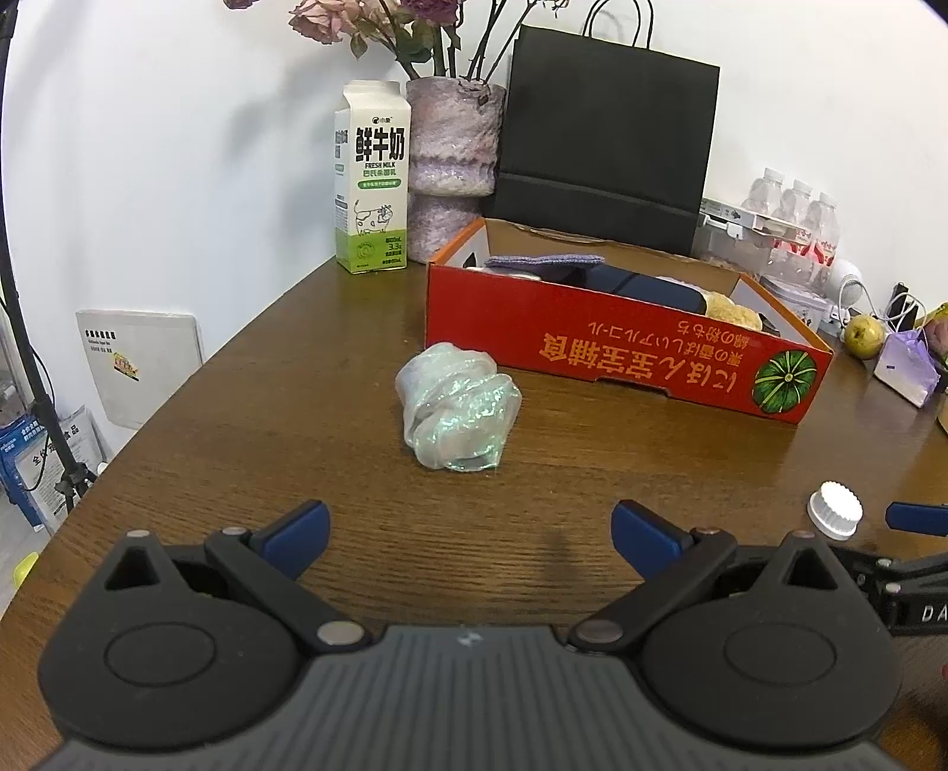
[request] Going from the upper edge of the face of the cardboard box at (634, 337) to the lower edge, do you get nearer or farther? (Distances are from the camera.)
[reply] Farther.
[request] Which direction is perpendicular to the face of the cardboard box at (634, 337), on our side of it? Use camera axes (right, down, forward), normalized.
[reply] (-0.19, 0.54, -0.82)
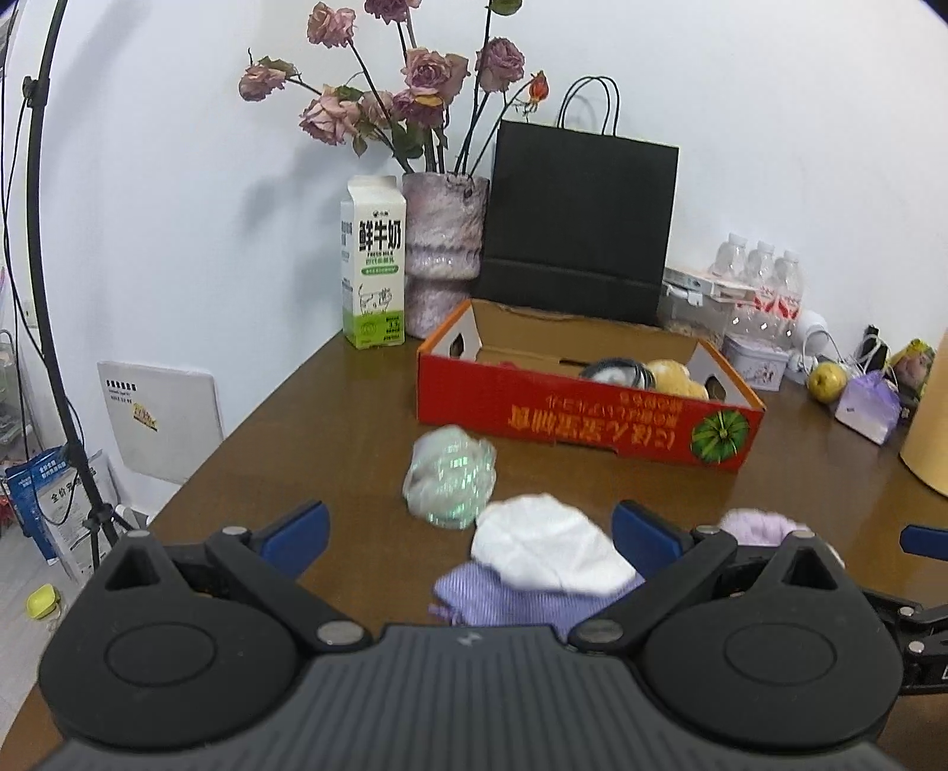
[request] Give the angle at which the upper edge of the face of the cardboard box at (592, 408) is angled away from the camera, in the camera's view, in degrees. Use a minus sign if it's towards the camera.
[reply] -28
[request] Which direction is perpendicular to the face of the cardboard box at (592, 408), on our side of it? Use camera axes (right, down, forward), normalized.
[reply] (-0.19, 0.43, -0.88)
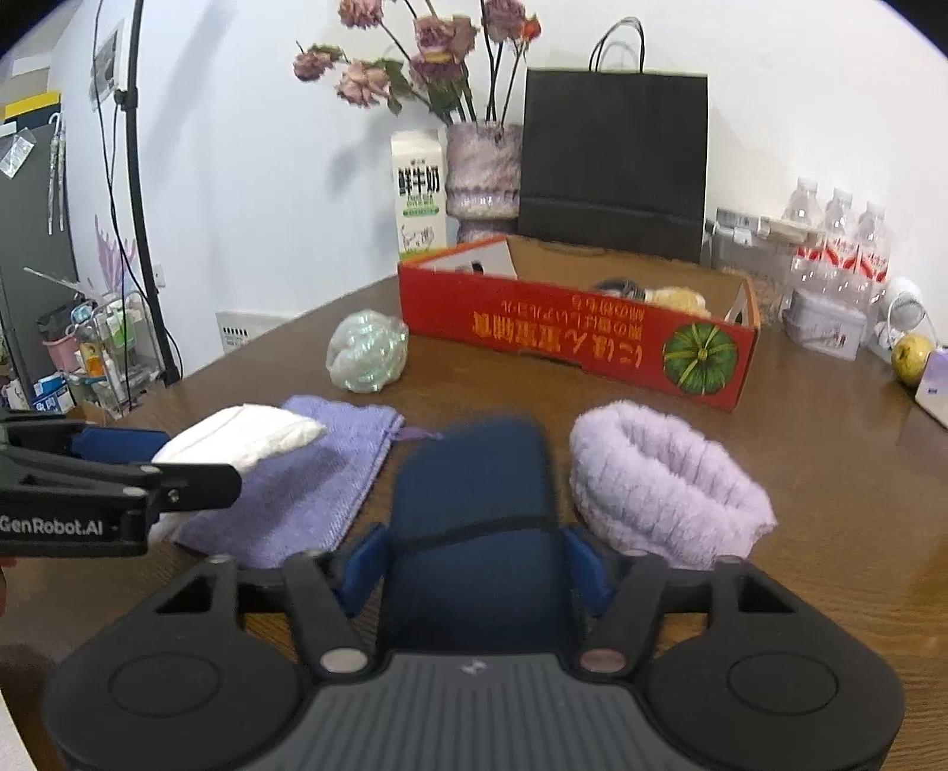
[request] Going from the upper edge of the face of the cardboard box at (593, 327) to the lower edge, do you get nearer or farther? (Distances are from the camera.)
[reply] Farther.
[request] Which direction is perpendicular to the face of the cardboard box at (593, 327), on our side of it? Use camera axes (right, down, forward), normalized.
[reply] (-0.52, 0.43, -0.74)
